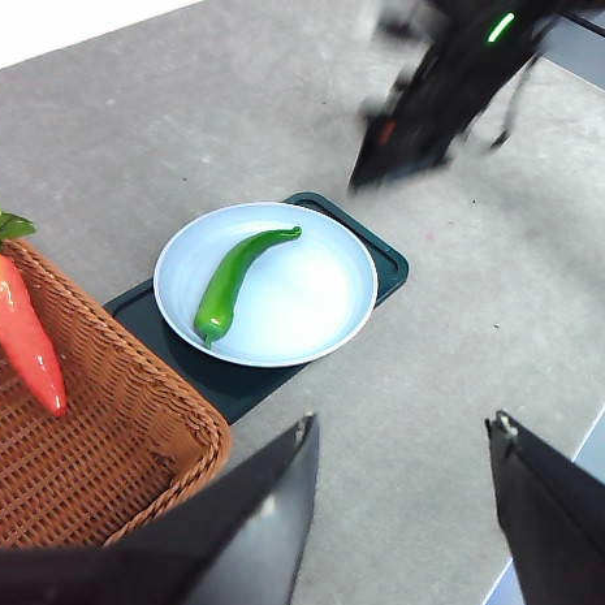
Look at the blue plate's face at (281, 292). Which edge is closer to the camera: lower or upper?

the lower edge

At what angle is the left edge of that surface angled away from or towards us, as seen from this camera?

2° towards us

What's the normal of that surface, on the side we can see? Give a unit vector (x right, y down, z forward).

x=0.05, y=-0.61, z=-0.79

